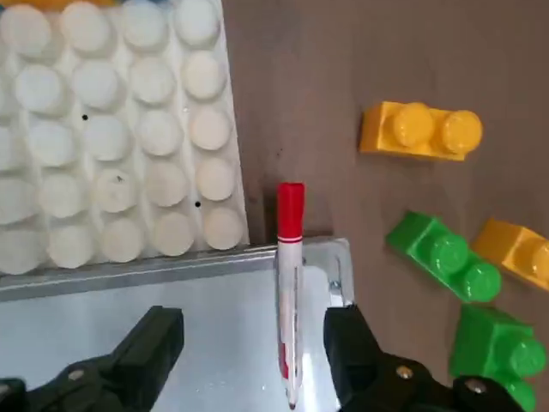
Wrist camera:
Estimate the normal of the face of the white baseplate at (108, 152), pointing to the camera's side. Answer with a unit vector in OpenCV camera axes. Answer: [0.08, 0.12, -0.99]
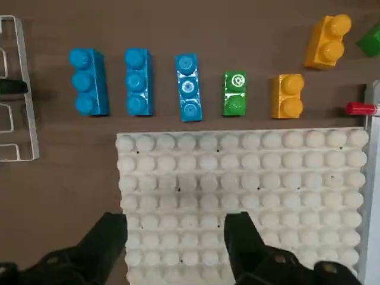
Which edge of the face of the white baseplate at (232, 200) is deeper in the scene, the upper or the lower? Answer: lower
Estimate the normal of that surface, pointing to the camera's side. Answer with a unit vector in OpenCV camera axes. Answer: [-0.04, 0.15, -0.99]
